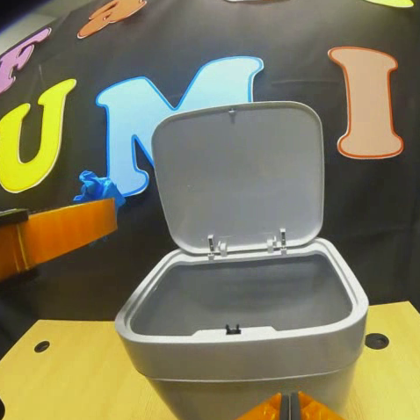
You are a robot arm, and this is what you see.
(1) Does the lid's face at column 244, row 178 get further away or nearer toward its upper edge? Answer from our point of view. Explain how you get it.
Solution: Normal (right, down, forward): (-0.18, 0.31, -0.93)
Result: Nearer
